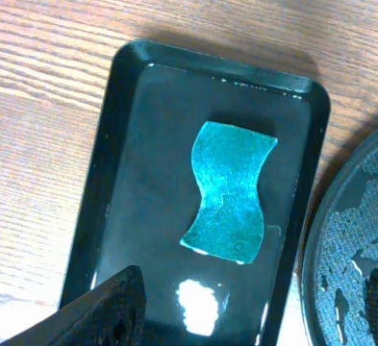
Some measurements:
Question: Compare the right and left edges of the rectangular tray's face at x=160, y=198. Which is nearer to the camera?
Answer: The right edge

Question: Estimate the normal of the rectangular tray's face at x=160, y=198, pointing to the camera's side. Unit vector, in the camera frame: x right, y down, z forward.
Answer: x=-0.18, y=0.01, z=-0.98

